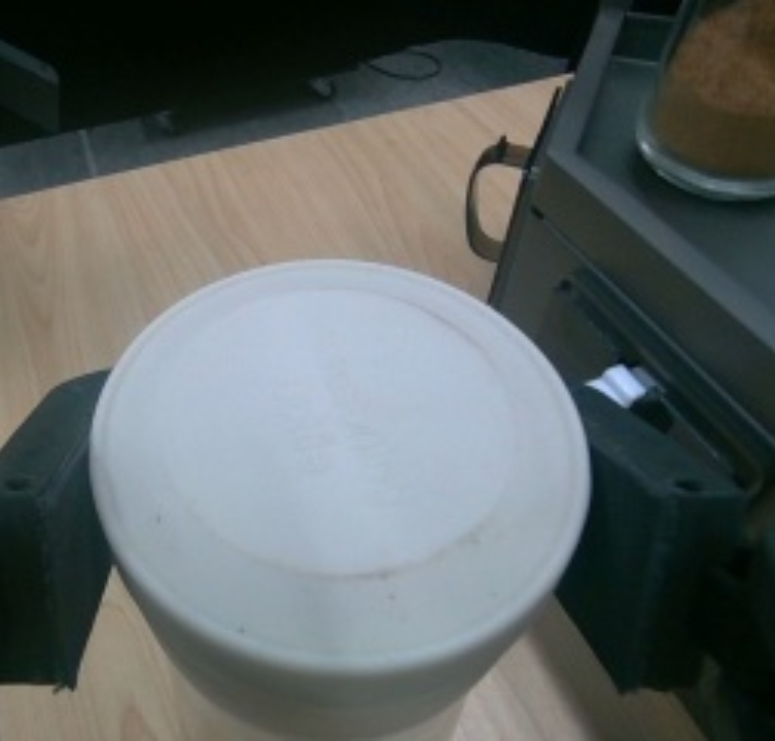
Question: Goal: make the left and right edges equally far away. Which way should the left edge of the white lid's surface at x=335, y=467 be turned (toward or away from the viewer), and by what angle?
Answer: Turn it 5 deg away from the viewer.

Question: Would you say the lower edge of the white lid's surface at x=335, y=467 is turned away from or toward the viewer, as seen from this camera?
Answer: Toward.

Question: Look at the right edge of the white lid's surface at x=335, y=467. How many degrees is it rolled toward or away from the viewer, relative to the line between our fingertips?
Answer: 2 deg toward.

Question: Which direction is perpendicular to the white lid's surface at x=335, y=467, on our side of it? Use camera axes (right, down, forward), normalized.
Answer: (0.13, -0.64, -0.76)

